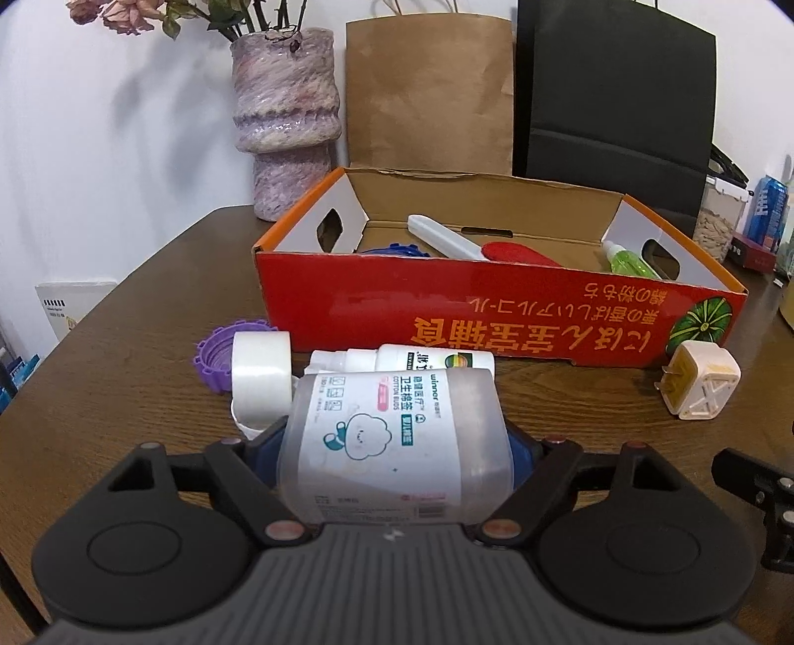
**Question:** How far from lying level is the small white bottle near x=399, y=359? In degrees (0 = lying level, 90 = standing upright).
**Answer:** 6 degrees.

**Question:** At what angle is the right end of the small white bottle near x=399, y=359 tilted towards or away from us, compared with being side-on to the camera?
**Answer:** Towards by 7 degrees.

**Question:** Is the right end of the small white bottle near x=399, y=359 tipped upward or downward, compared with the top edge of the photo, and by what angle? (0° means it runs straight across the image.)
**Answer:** Up by 2 degrees.

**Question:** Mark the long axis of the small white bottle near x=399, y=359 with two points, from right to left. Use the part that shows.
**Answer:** x=494, y=356 and x=304, y=361

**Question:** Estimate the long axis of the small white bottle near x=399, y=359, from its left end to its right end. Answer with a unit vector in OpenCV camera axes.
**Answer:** x=0.99, y=-0.04, z=-0.11

